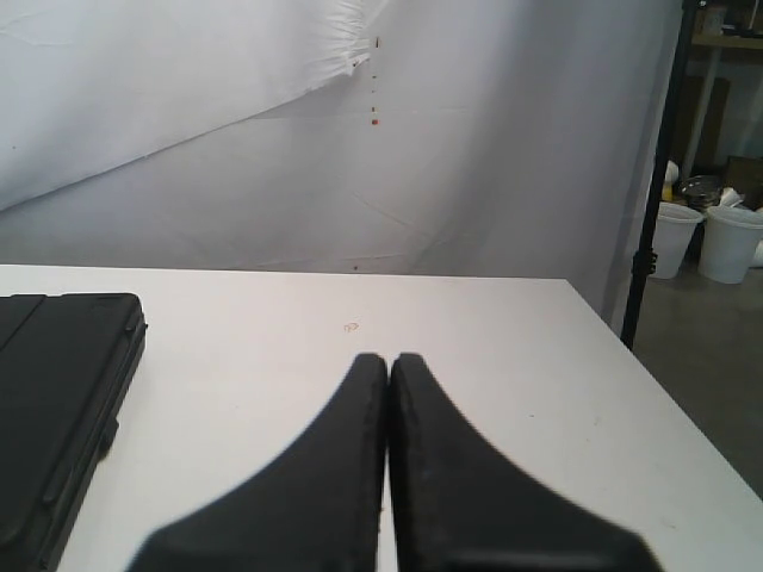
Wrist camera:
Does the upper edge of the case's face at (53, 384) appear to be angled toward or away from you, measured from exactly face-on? Away
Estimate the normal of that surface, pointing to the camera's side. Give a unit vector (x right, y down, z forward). [0.09, -0.90, -0.42]
